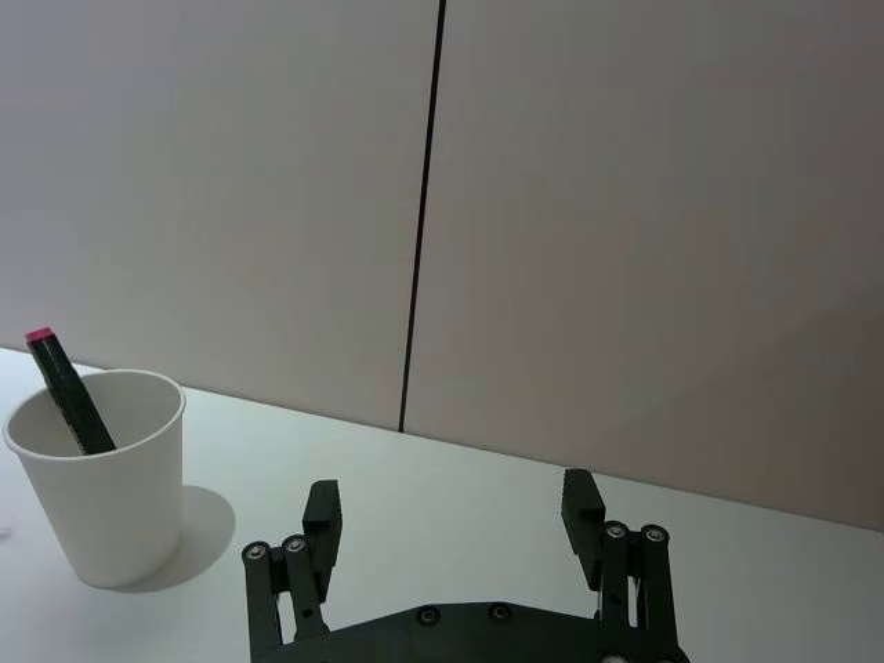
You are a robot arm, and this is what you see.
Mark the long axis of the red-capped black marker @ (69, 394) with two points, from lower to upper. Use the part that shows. (101, 455) and (36, 330)
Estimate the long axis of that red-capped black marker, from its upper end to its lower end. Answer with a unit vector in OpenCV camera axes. x=0.25, y=0.92, z=0.31
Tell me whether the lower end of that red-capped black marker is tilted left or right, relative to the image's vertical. Right
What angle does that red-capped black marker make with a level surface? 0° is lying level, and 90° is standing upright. 61°
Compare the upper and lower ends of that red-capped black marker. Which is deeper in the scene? Lower
